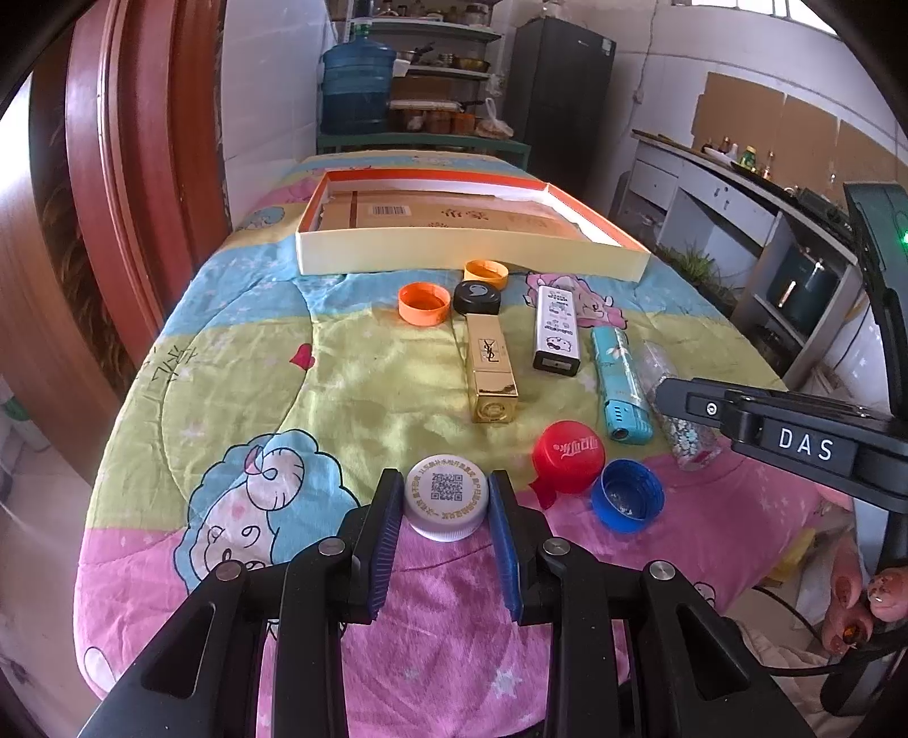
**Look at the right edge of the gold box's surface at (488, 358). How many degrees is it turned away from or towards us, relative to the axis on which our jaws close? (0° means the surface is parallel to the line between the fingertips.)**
away from us by 4 degrees

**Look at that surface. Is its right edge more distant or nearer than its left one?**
more distant

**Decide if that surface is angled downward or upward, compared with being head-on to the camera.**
upward

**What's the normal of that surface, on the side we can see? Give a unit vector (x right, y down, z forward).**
(0.10, -0.74, -0.67)

